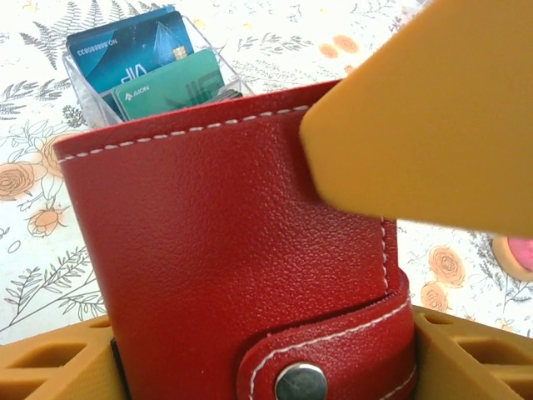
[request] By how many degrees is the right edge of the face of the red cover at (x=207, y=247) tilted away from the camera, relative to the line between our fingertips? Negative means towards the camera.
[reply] 6
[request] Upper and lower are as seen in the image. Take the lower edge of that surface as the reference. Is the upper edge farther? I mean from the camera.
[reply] No.
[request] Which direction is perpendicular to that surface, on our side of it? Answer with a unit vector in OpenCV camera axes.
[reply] x=0.09, y=0.13, z=-0.99
